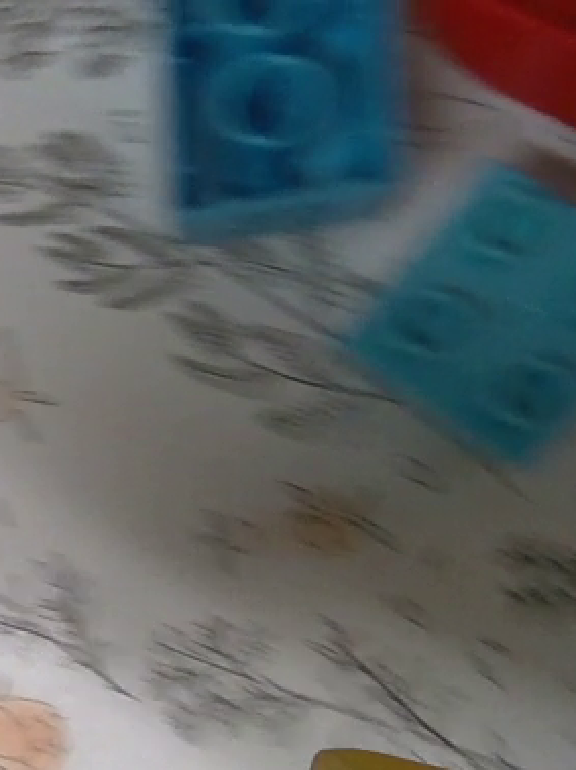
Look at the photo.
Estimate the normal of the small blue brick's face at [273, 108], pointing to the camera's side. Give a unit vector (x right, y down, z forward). [0.03, -0.06, -1.00]
